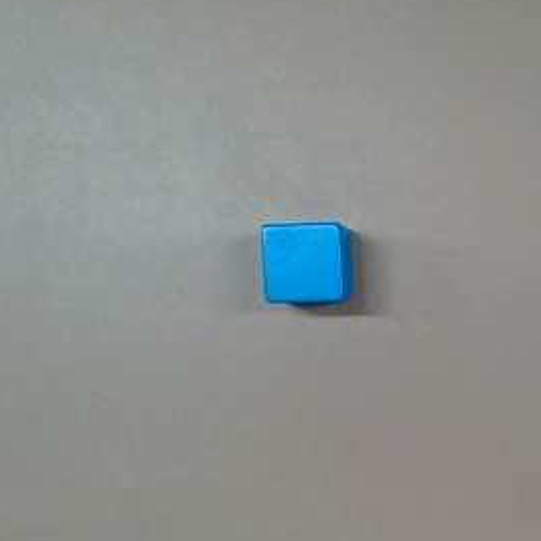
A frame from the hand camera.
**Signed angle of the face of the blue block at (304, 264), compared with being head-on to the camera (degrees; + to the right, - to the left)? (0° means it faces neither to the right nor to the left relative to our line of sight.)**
-11

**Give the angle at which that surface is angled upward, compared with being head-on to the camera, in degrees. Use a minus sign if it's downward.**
1

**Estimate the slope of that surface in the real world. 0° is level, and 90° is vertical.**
2 degrees

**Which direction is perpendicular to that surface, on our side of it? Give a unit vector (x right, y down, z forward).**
x=-0.23, y=0.00, z=-0.97

